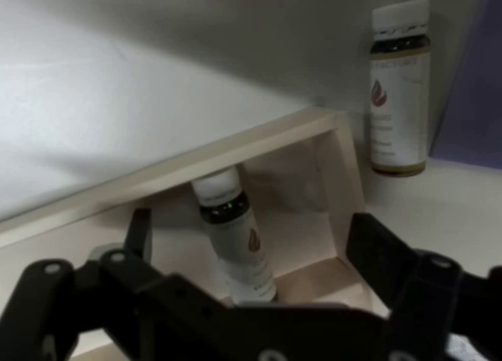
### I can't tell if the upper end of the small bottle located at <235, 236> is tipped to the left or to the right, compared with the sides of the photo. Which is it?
To the left.

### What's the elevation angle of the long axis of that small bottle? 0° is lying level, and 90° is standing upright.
2 degrees.

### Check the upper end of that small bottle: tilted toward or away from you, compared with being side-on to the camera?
Toward me.

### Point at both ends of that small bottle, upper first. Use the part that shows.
<212, 173> and <258, 305>

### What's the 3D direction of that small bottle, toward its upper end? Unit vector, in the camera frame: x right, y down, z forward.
x=-0.28, y=-0.90, z=-0.34

